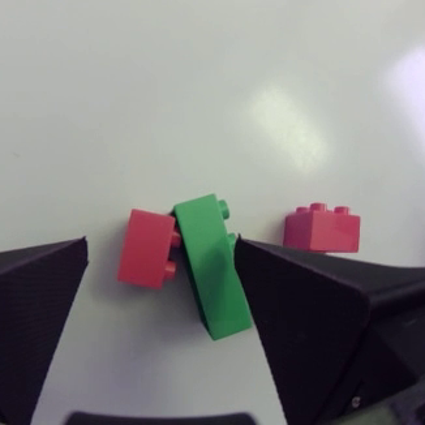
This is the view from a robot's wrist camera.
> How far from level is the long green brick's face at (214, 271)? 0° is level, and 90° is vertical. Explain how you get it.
Normal (right, down, forward): x=0.16, y=-0.10, z=-0.98
Up: x=0.20, y=-0.07, z=-0.98
Result: 2 degrees.
